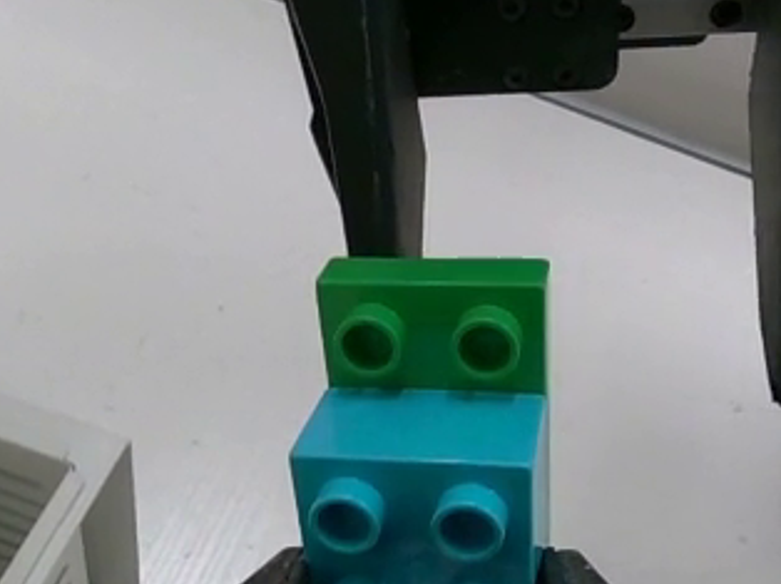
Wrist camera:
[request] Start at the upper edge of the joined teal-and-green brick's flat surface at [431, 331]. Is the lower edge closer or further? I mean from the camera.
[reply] Further
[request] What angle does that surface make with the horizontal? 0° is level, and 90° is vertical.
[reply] 62°
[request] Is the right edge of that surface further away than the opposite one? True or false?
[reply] False
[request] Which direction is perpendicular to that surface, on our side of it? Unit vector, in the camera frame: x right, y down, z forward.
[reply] x=-0.25, y=0.23, z=-0.94
